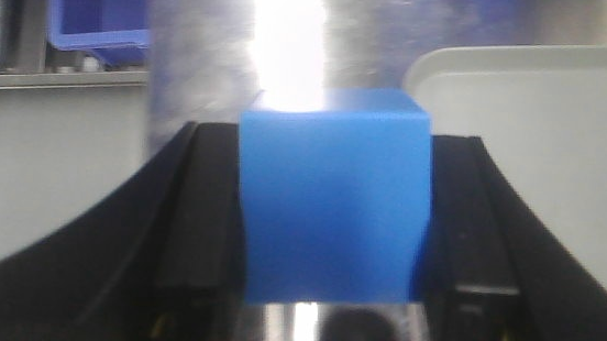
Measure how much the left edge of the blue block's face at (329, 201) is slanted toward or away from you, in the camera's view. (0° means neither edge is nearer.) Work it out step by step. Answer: Normal (right, down, forward): x=-0.05, y=0.39, z=-0.92
Result: 0 degrees
